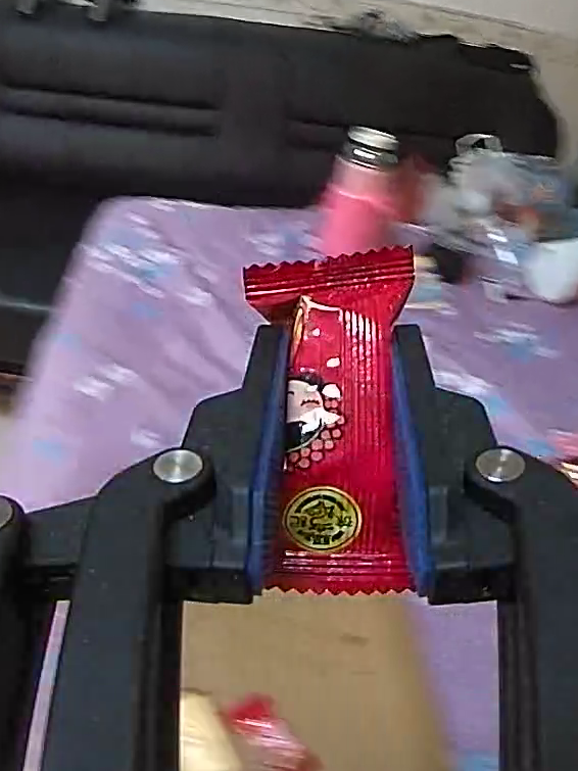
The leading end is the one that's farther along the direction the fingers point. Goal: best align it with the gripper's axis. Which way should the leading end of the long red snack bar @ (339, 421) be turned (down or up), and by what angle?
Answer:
Turn it 30° down.
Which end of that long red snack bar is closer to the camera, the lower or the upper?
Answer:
Lower.
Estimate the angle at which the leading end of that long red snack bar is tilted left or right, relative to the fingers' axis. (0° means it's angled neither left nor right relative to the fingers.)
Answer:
2° right.
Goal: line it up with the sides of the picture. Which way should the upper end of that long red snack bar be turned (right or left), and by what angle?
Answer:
Turn it 1° left.
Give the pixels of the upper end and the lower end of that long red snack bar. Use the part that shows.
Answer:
(343, 248) and (336, 593)
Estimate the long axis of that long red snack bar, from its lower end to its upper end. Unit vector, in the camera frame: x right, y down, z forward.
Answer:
x=0.06, y=-0.90, z=0.44
